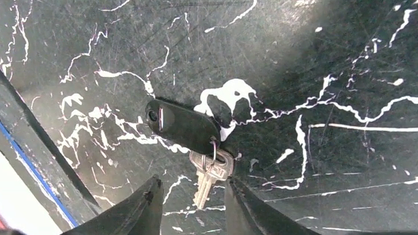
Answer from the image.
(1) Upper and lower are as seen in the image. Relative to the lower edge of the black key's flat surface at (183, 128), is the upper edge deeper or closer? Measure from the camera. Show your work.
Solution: Normal (right, down, forward): [-0.56, 0.32, -0.76]
Result: Closer
